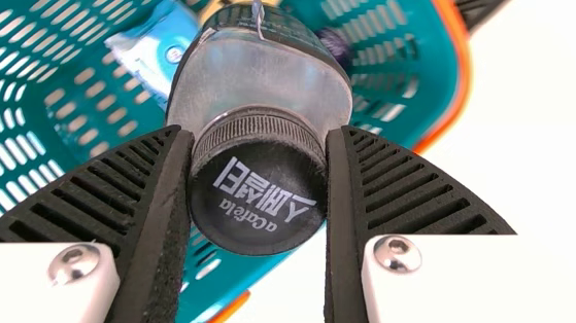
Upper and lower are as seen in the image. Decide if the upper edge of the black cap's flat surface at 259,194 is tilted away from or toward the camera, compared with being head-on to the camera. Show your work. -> Normal (right, down, forward): (0.10, 0.45, -0.89)
Result: Toward
